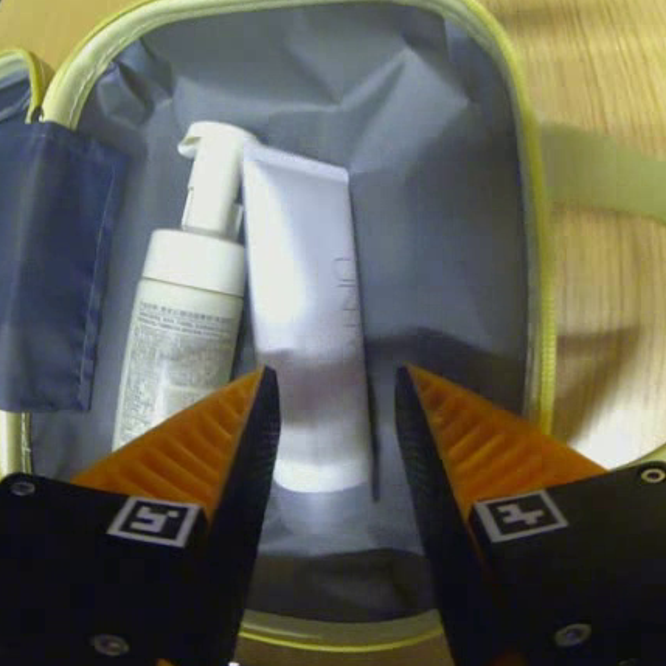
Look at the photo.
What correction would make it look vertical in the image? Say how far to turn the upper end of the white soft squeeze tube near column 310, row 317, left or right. turn it right by 6°
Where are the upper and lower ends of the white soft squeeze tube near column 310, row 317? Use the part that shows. column 293, row 141 and column 330, row 491
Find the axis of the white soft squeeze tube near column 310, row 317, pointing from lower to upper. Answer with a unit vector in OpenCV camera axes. x=-0.10, y=-1.00, z=-0.02
